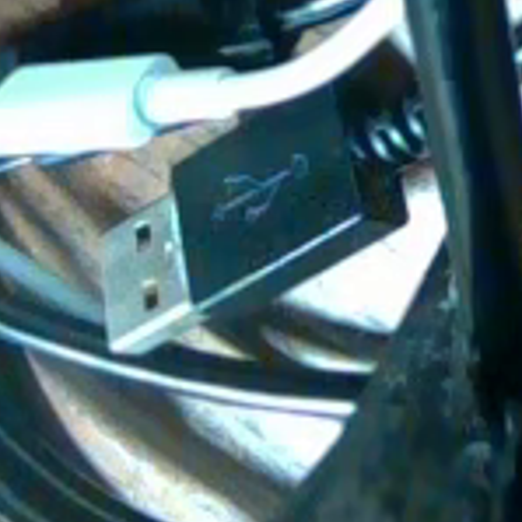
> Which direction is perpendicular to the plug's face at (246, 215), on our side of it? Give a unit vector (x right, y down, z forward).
[-0.62, 0.04, -0.78]
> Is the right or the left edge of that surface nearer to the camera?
the right edge
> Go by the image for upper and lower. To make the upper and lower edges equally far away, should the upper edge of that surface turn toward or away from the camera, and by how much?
turn it away from the camera by 1°
